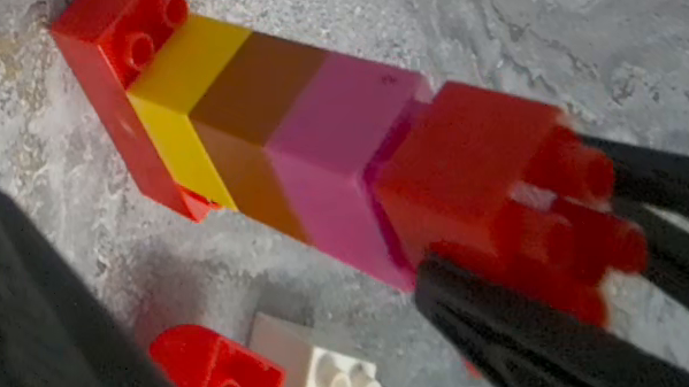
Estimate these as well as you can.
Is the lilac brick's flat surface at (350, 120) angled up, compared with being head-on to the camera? Yes
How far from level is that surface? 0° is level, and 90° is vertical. 81°
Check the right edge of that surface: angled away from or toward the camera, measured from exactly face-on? Toward the camera
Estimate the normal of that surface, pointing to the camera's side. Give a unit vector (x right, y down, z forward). x=-0.13, y=-0.54, z=-0.83
